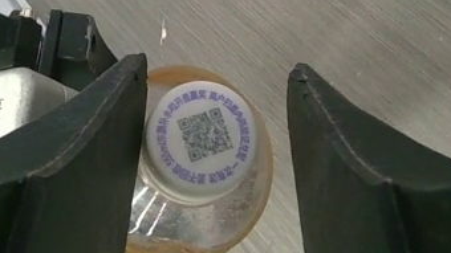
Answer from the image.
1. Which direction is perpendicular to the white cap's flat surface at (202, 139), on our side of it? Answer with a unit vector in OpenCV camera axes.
(0.14, -0.14, -0.98)
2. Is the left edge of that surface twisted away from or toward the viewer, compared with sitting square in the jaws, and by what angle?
Toward by 7 degrees
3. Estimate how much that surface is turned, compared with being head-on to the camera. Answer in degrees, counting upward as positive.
6
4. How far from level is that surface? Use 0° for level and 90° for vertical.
42 degrees
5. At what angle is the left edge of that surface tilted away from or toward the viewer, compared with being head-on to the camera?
Toward by 5 degrees
